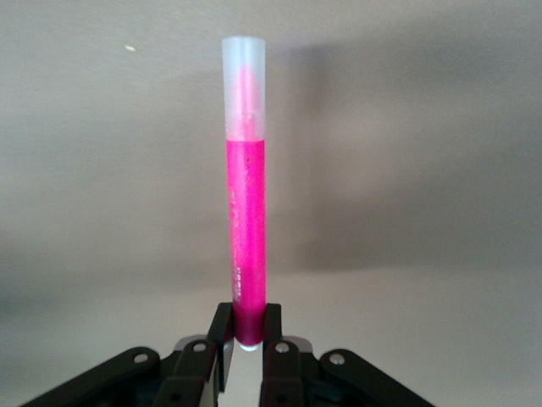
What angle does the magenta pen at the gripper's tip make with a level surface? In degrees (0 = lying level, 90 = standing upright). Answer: 9 deg.
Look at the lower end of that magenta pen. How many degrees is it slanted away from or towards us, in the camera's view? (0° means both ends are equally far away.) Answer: Away from us by 18 deg.
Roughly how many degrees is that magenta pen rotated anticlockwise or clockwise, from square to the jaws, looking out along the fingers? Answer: 0 deg.
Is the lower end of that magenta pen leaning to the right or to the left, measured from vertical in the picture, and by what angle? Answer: To the right by 2 deg.
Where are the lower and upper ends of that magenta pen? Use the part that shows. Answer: (250,349) and (242,37)
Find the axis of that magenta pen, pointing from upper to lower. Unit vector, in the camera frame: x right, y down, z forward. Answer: x=0.00, y=0.96, z=0.28
